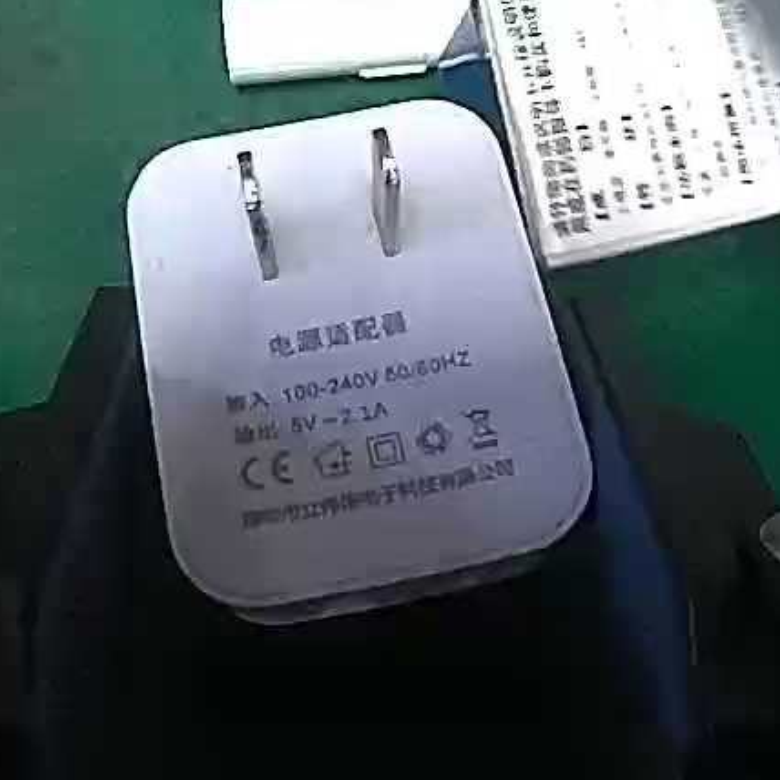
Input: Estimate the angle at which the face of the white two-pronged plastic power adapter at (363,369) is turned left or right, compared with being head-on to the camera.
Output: Left by 2°
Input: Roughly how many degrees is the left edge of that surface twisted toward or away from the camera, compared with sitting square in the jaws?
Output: Away by 3°
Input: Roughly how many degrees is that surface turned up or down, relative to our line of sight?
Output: Up by 14°
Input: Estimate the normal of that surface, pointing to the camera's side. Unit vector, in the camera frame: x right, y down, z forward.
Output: [-0.01, -0.23, -0.97]
